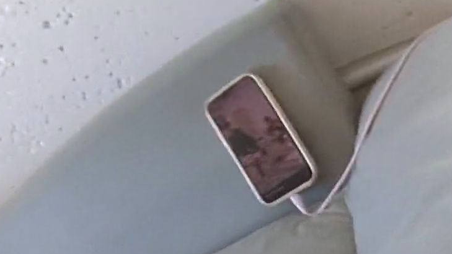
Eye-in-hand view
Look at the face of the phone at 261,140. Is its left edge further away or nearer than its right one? Further away.
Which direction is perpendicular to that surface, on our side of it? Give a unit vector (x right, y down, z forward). [-0.46, -0.01, -0.89]
